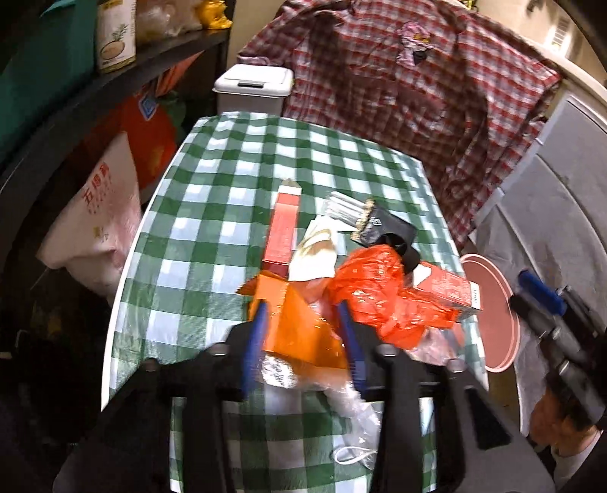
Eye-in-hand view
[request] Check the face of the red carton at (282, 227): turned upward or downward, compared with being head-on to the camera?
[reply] Up.
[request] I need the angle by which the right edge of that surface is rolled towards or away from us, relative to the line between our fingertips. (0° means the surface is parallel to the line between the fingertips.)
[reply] Away by 9°.
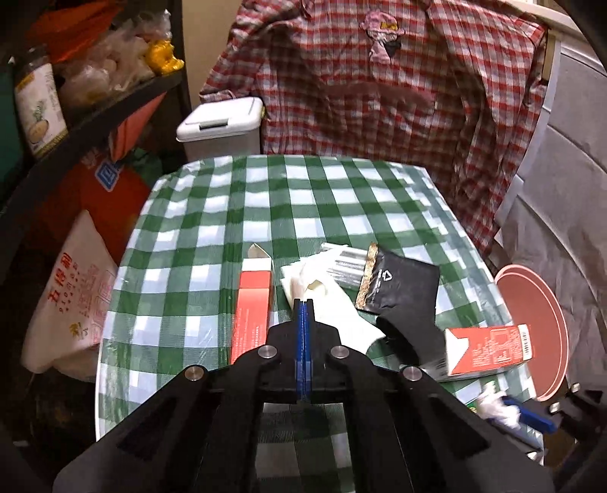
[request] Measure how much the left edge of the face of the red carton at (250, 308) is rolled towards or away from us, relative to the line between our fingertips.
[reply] Away by 1°.
